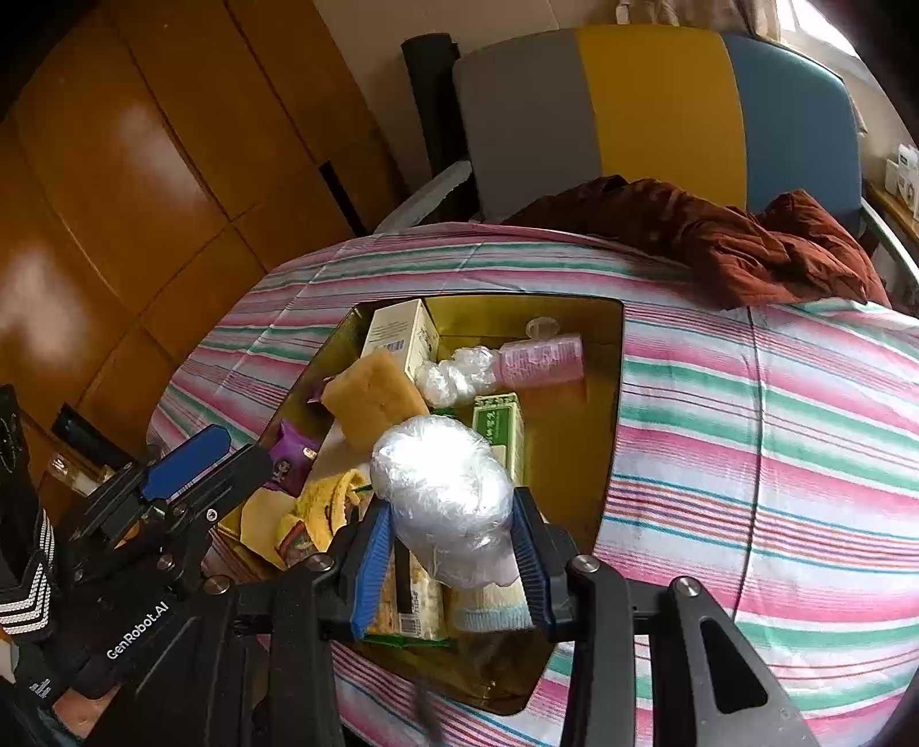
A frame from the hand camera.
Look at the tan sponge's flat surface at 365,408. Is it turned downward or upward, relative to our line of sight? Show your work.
Normal (right, down, forward): [0.08, 0.48, -0.88]
Result: Down
